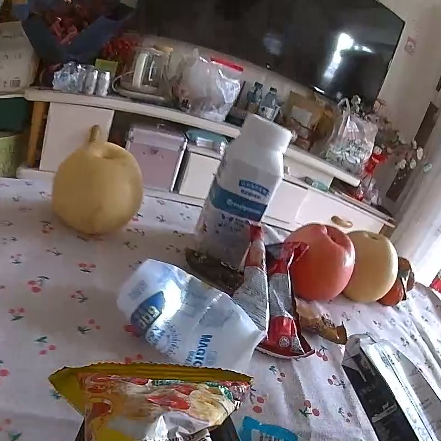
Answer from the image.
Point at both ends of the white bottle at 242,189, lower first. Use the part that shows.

210,256 and 273,122

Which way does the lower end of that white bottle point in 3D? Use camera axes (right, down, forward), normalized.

[-0.41, 0.88, 0.24]

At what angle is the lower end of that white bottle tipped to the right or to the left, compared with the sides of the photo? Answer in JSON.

{"direction": "left", "degrees": 25}

